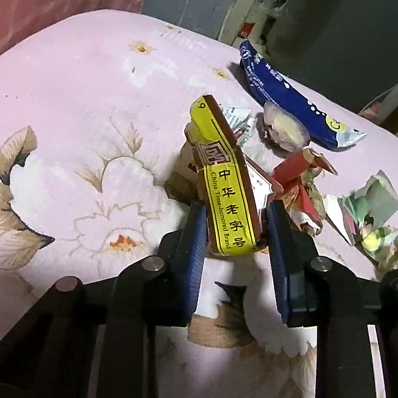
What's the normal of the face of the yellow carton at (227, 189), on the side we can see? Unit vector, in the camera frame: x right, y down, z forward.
x=-0.18, y=-0.02, z=-0.98

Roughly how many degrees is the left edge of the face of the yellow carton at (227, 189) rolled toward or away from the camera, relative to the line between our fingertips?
4° away from the camera.

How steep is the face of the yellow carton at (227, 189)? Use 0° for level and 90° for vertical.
44°.

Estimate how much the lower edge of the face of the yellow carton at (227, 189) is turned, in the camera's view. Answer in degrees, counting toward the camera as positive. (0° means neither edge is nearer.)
3

